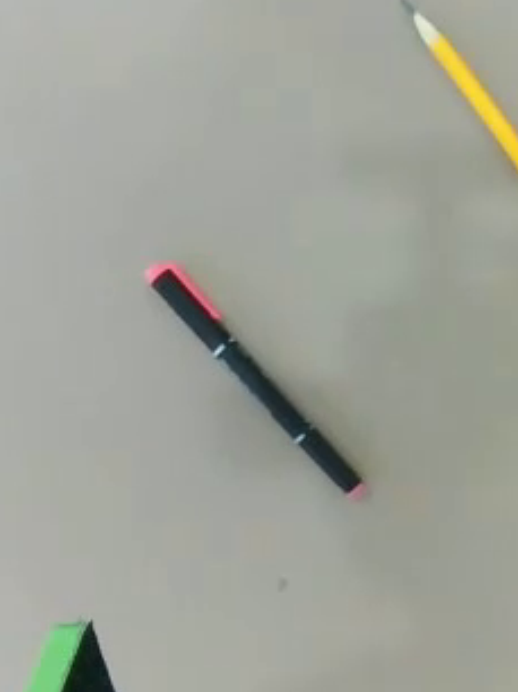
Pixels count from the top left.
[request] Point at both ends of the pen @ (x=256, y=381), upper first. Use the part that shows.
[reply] (x=153, y=265) and (x=360, y=496)
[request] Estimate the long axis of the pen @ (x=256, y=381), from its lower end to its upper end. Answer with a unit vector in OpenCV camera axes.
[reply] (-0.67, -0.74, 0.08)
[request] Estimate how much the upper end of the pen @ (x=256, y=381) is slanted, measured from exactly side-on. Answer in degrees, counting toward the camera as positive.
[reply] -3
